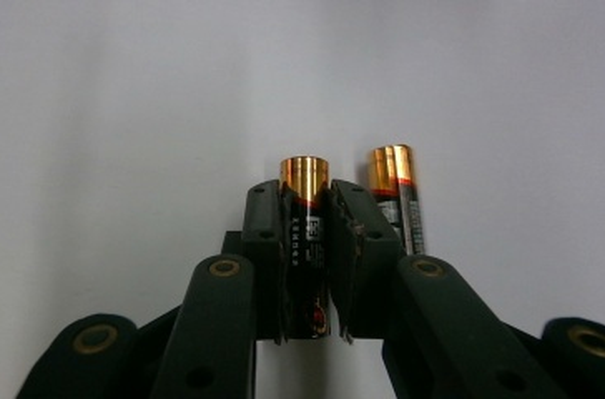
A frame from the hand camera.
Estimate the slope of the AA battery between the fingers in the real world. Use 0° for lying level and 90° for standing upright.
7 deg
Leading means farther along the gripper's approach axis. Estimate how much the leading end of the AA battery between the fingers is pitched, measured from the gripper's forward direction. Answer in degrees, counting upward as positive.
65
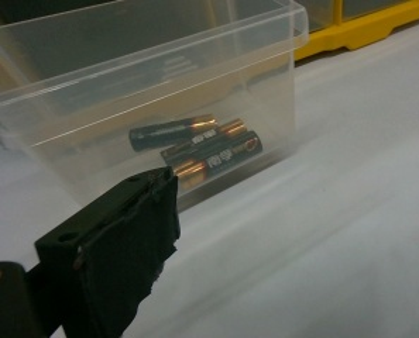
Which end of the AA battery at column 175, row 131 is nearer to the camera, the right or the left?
left
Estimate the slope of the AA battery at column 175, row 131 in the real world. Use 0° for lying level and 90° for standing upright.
10 deg
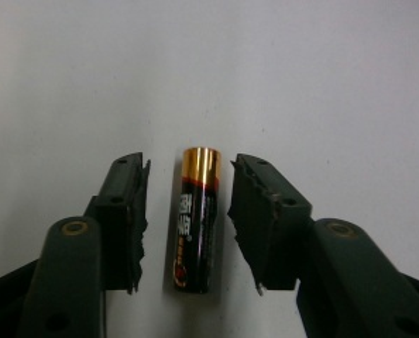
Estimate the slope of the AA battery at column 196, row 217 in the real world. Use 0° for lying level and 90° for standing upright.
3 deg
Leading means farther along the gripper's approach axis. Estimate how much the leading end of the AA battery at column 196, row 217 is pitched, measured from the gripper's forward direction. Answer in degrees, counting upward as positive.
60
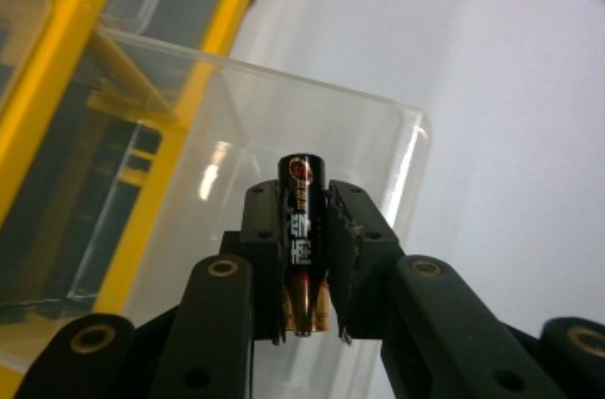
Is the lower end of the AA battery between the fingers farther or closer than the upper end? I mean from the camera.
closer
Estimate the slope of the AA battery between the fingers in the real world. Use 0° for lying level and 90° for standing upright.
6 deg
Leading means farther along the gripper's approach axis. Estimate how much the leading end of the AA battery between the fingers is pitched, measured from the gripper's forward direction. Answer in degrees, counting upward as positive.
54
